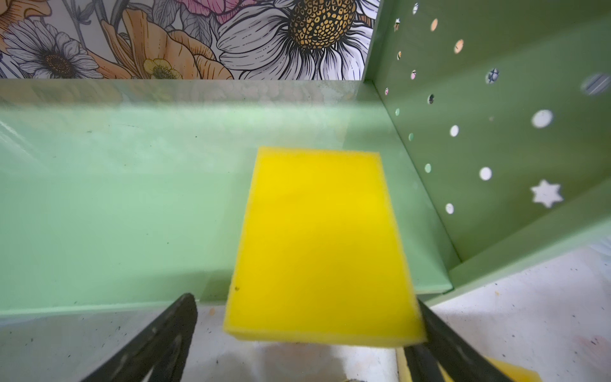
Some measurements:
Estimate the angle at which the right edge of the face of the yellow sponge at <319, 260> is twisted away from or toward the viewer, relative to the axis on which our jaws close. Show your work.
Normal (right, down, forward): [0.04, -0.58, -0.81]
Line between the fingertips: [1.00, 0.00, 0.05]
Result: 0 degrees
